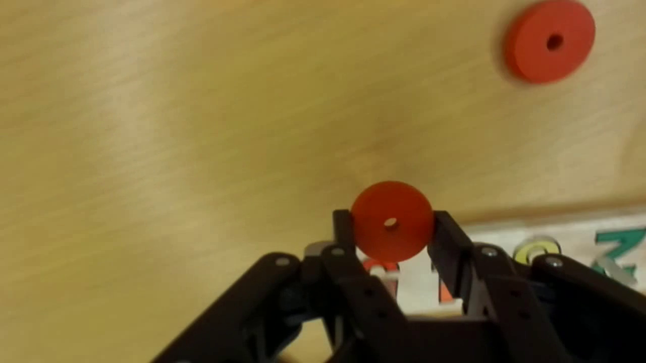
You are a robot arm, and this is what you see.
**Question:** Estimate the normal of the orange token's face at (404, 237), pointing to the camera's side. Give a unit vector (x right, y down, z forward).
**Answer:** [0.02, 0.19, -0.98]

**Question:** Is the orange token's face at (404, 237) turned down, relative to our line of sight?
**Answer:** Yes

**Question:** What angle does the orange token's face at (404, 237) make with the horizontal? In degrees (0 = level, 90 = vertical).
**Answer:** 13°

